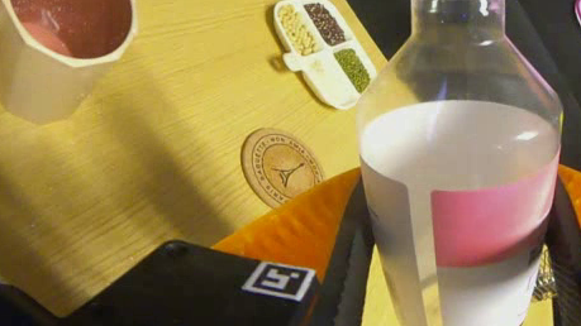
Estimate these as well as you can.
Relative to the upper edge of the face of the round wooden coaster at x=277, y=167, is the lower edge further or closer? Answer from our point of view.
Closer.
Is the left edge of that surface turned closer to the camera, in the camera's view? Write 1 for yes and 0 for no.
1
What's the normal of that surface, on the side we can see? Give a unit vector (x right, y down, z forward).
(0.60, -0.34, -0.72)
